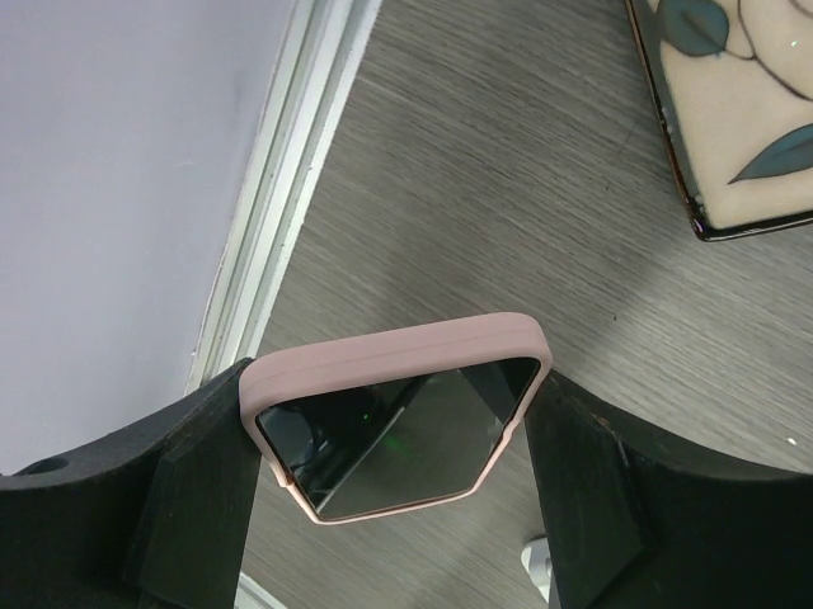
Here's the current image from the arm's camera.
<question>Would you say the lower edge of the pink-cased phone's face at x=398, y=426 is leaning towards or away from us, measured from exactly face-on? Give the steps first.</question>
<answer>Normal (right, down, forward): [0.21, 0.76, -0.62]
Result: away</answer>
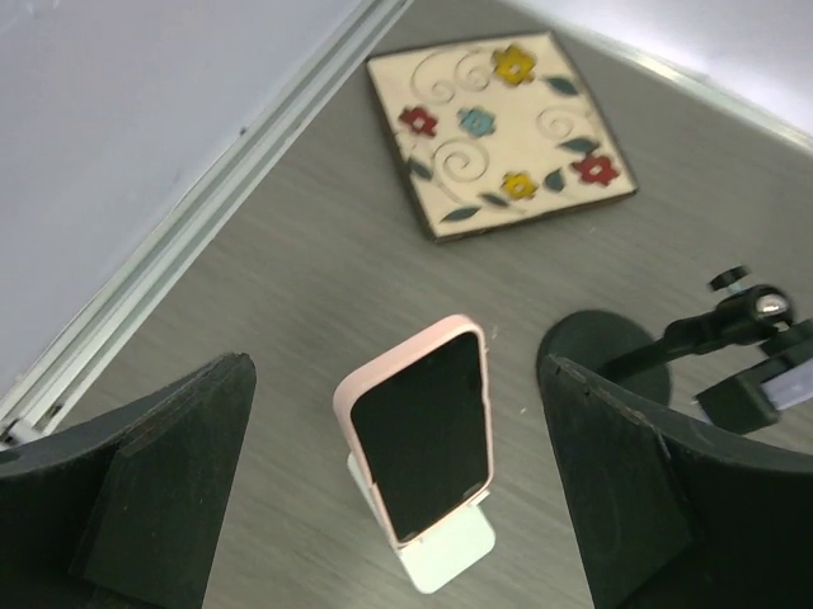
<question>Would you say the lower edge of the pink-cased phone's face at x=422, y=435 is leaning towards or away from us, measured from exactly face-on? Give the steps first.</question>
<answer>Normal (right, down, forward): [0.54, 0.50, -0.68]
Result: away</answer>
